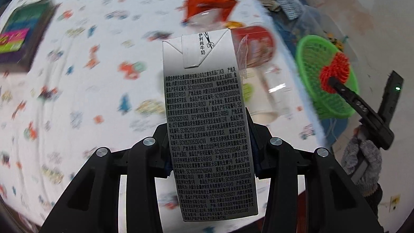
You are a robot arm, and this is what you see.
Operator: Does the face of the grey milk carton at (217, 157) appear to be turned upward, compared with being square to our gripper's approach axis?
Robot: yes
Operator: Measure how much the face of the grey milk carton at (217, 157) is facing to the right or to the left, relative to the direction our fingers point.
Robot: 4° left
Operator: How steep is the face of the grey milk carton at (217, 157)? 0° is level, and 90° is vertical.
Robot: 24°
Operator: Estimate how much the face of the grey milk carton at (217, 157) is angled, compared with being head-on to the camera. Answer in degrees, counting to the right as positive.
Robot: -1
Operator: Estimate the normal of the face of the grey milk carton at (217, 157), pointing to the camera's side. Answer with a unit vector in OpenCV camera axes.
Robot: (-0.07, -0.04, -1.00)
